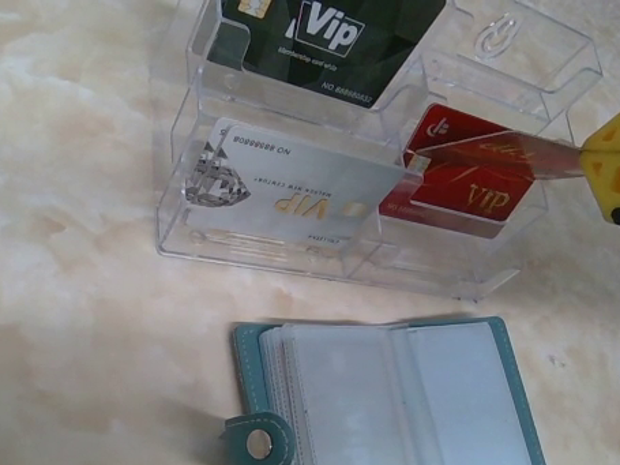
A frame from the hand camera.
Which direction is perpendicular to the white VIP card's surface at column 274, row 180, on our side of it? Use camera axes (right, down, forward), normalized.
x=0.38, y=0.58, z=-0.72
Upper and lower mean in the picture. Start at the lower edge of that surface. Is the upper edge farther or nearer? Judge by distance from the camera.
nearer
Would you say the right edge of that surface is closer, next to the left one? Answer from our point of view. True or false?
false
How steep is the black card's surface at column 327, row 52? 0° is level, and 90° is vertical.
77°
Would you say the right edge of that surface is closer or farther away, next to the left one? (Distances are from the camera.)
farther away
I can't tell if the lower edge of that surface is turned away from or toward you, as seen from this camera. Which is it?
away
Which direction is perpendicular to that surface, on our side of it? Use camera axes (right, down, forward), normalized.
x=0.28, y=0.73, z=-0.63
